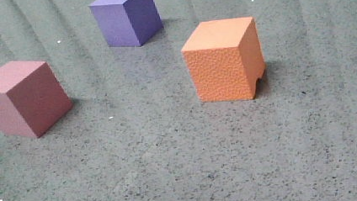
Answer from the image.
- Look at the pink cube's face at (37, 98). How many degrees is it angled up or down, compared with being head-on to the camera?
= down by 4 deg
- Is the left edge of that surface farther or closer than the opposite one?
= closer
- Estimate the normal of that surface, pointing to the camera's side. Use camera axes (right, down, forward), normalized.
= x=0.78, y=0.07, z=-0.63
